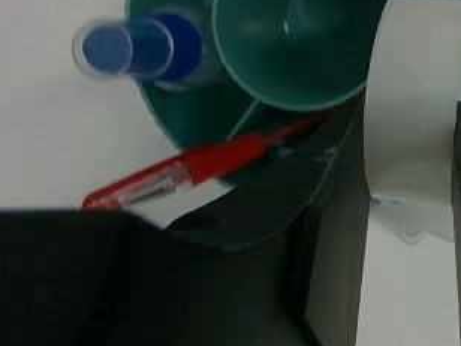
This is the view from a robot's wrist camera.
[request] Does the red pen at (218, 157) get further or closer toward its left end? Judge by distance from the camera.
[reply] Closer
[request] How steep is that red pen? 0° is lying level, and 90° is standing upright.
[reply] 45 deg
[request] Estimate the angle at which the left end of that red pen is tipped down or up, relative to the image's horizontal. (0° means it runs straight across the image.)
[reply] 21 deg down
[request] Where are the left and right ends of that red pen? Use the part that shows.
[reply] (82, 209) and (335, 112)
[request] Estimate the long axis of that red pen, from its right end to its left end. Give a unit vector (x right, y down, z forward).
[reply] [-0.86, 0.34, -0.37]
